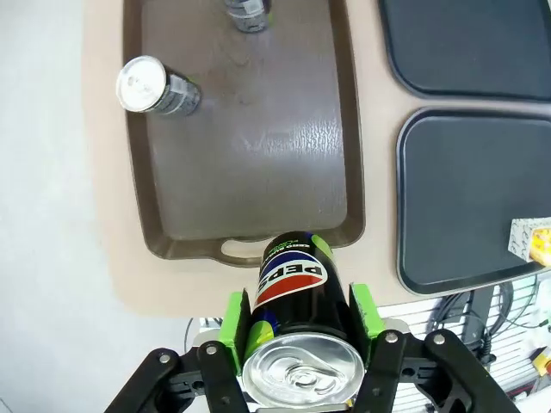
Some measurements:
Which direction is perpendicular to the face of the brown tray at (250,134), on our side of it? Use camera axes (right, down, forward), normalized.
(-0.04, 0.23, -0.97)

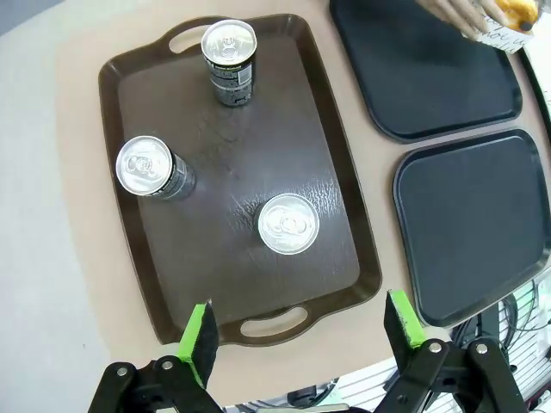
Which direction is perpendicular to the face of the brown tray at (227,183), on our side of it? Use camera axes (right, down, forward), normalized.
(0.10, -0.01, -1.00)

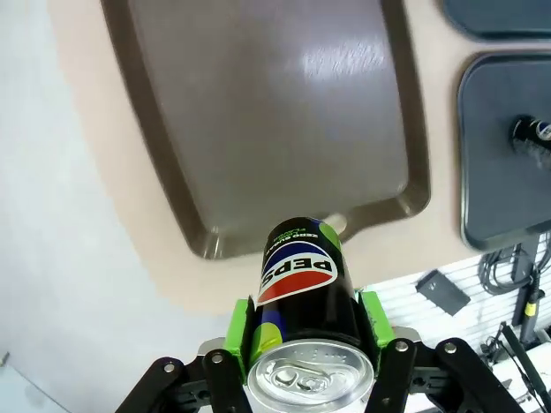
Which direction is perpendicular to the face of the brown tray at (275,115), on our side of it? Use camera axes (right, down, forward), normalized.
(-0.03, 0.45, -0.89)

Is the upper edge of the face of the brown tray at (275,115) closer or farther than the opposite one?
closer

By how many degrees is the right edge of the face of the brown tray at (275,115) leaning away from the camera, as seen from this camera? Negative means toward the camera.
-2

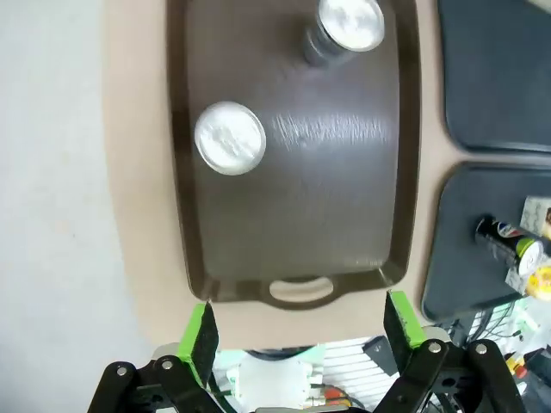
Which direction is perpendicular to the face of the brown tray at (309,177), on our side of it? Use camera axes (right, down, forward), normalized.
(0.09, 0.30, -0.95)

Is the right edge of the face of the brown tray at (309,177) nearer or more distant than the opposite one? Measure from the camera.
more distant

